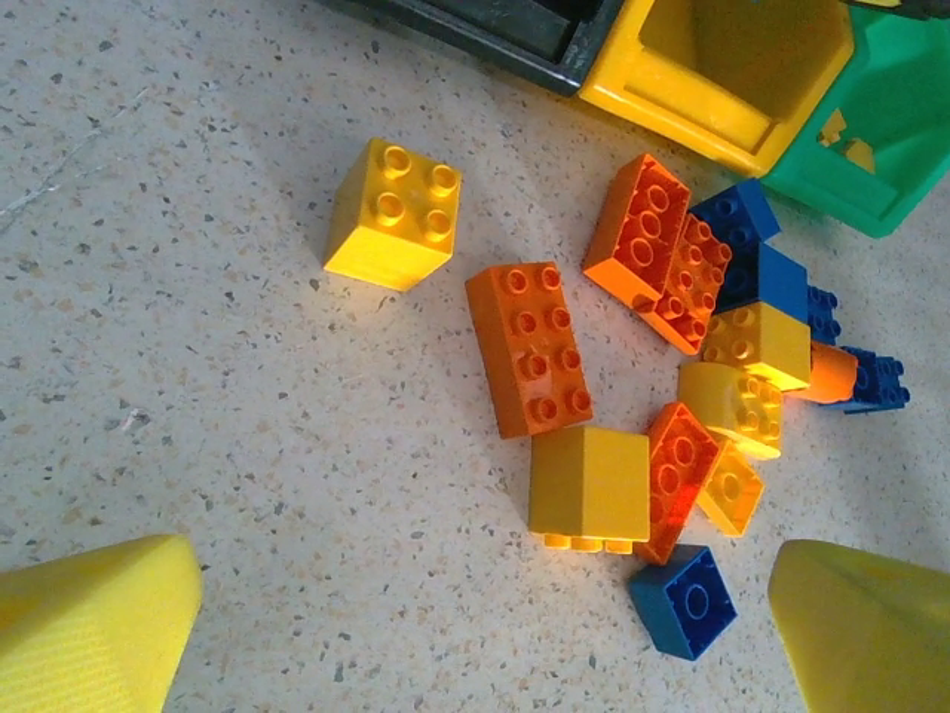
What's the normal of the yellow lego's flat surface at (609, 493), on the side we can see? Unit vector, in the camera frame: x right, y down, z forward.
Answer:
x=0.47, y=-0.22, z=-0.86
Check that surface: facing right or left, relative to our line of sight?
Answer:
right
